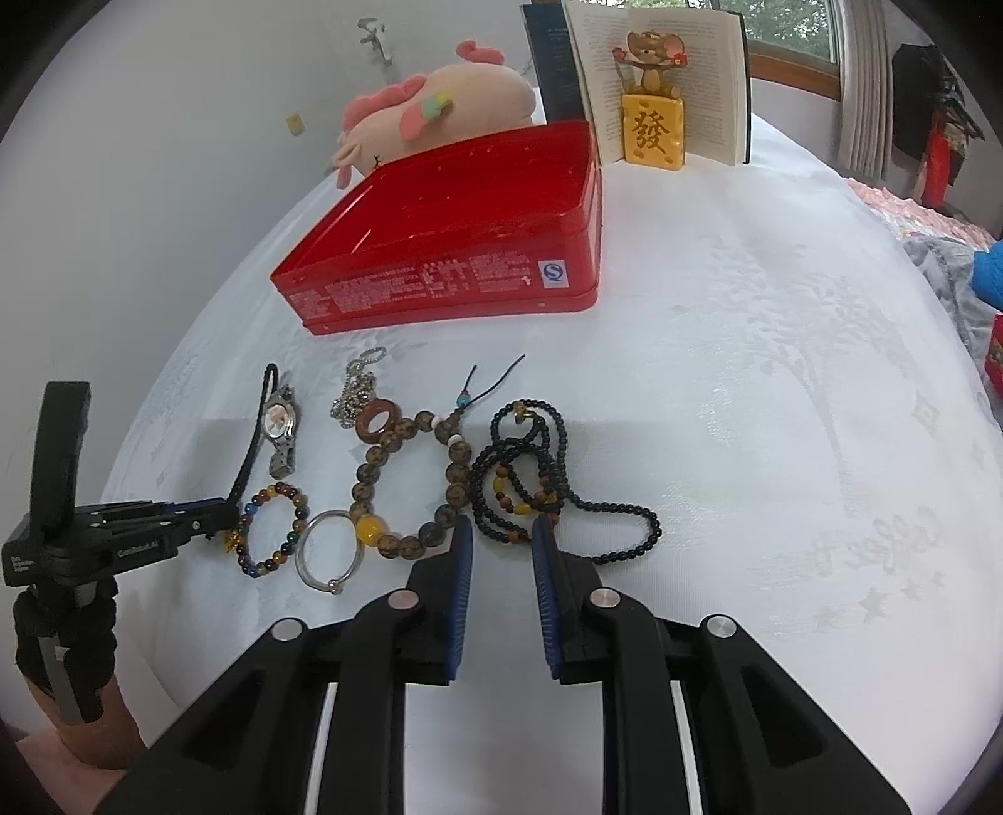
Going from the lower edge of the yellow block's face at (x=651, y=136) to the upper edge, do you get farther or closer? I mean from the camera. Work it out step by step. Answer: Normal (right, down, forward): (-0.57, 0.69, -0.44)
Result: closer
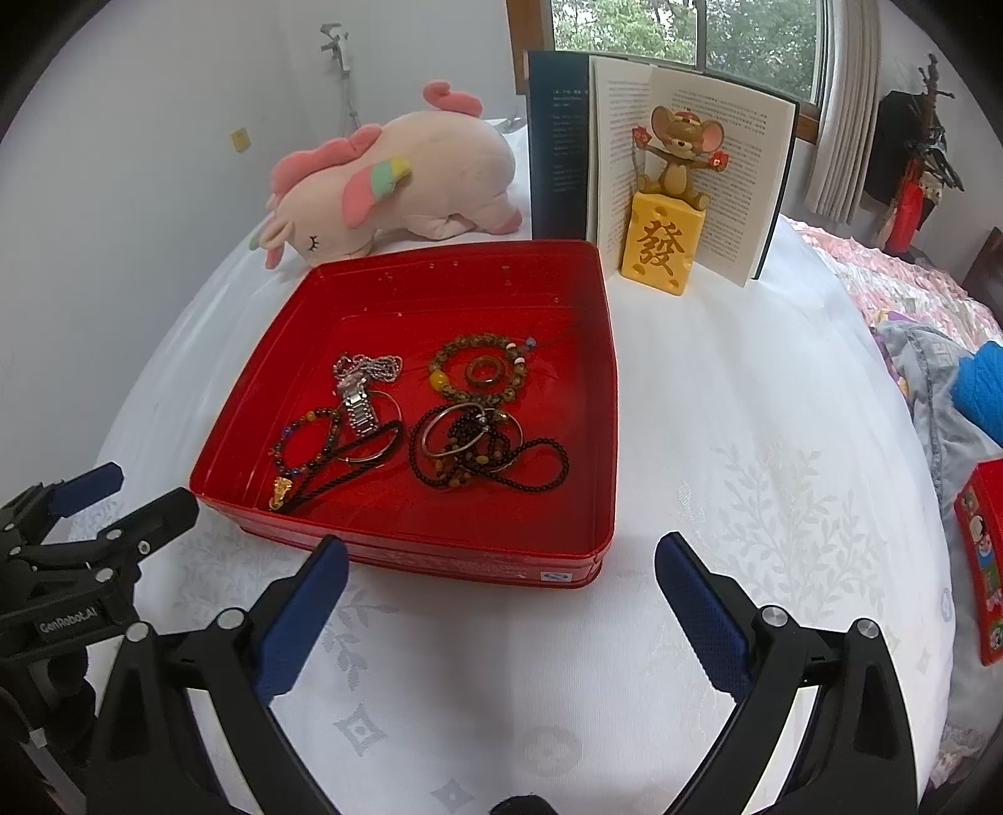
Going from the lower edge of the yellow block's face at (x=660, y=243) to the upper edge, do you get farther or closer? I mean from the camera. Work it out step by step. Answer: Normal (right, down, forward): (-0.49, 0.67, -0.55)
Result: closer
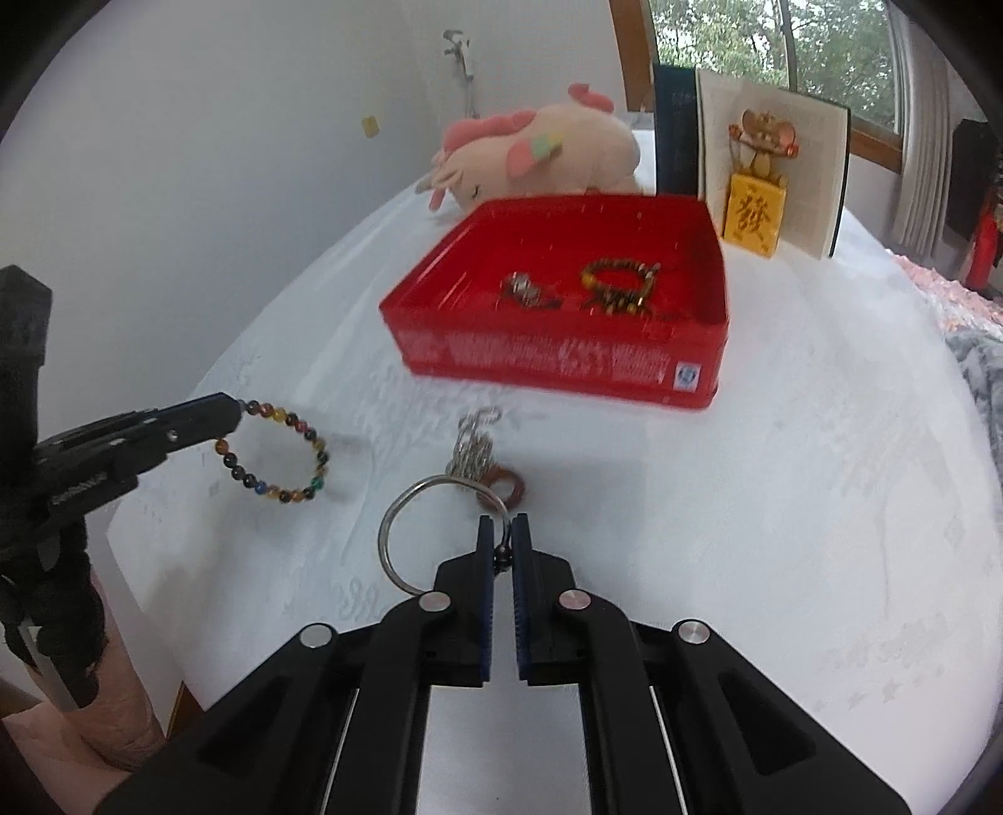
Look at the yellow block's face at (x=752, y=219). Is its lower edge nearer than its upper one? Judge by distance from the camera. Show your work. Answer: Normal (right, down, forward): (-0.69, 0.58, -0.44)
Result: no
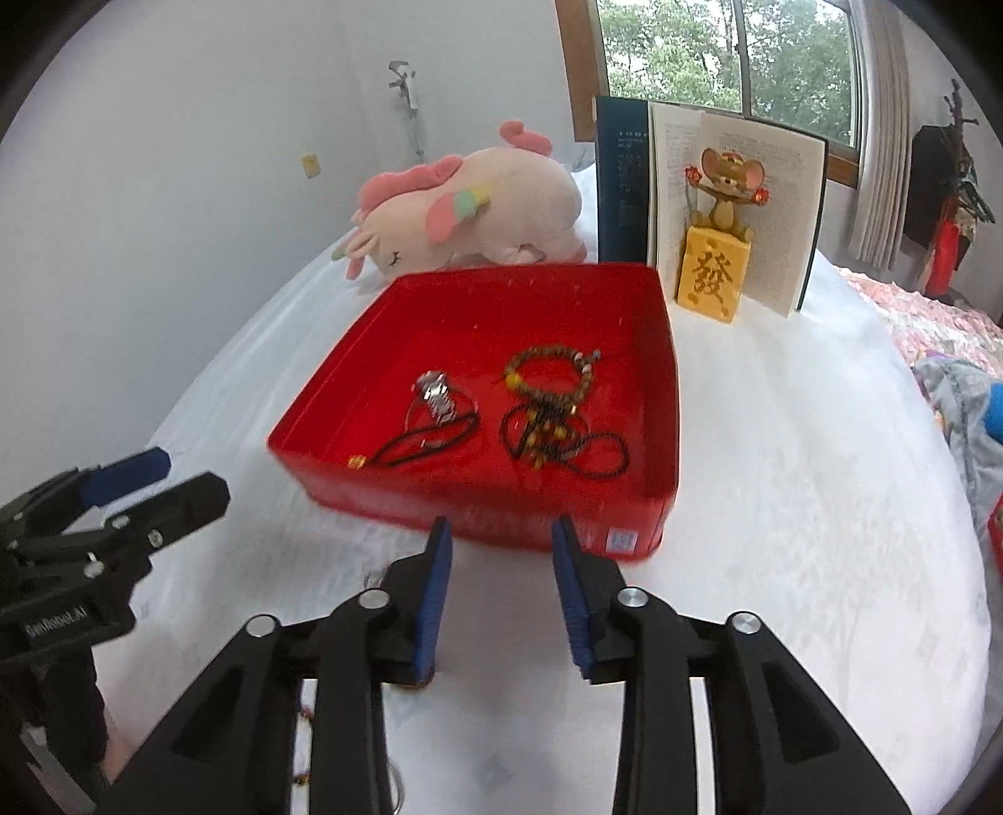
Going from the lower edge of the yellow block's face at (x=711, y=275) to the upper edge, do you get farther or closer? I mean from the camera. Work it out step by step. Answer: Normal (right, down, forward): (-0.61, 0.56, -0.56)
Result: closer
